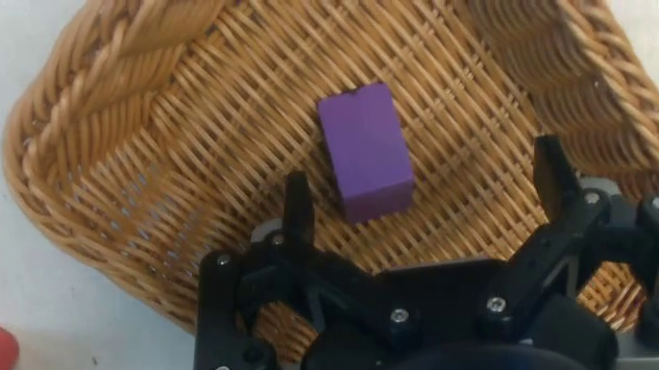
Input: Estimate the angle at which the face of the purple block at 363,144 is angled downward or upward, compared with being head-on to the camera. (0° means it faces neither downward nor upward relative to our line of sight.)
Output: 16 deg up
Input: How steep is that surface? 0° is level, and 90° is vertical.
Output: 38 deg
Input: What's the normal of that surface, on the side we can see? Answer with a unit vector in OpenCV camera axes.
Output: (-0.06, -0.21, -0.98)
